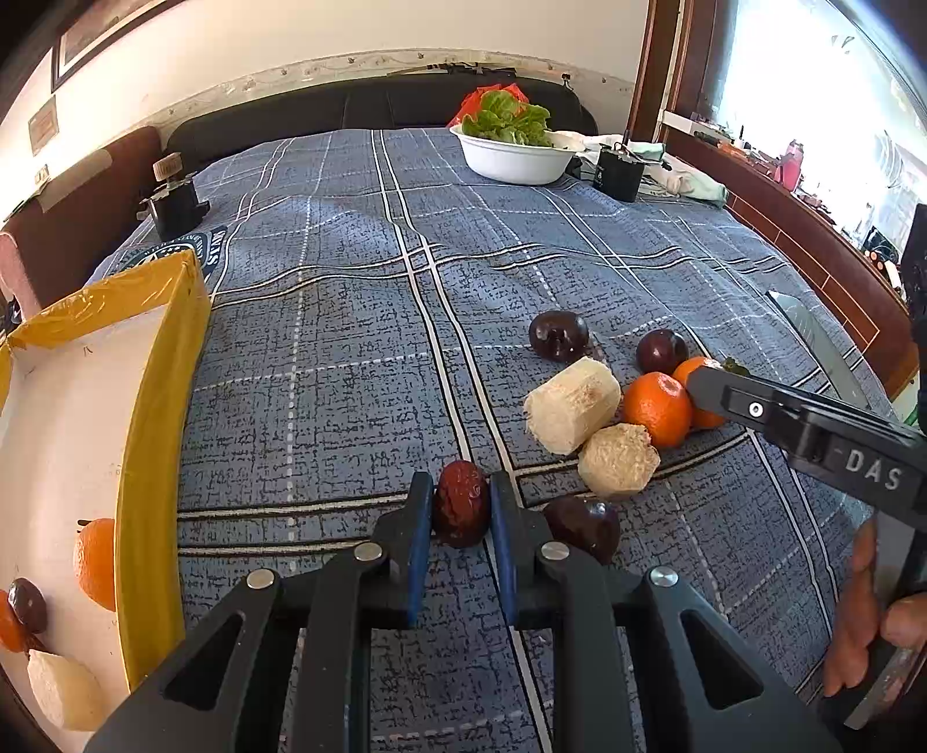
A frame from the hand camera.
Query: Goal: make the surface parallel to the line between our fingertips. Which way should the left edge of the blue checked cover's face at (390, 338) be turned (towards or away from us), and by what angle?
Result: turn it 2 degrees away from us
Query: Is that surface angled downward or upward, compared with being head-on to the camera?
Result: up
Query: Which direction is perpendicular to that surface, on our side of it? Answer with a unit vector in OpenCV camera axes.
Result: (0.06, -0.63, -0.77)
